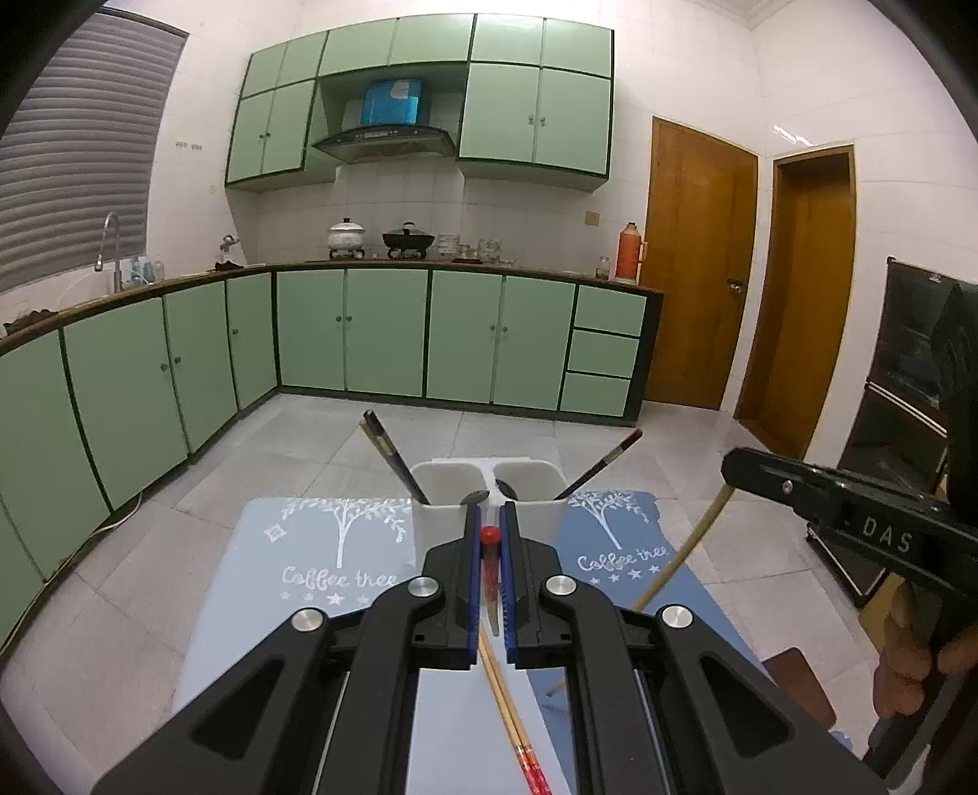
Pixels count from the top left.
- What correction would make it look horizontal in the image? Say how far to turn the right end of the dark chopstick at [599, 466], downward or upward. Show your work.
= Ends: right [642, 430]; left [555, 501]
Result: turn it downward by 39°
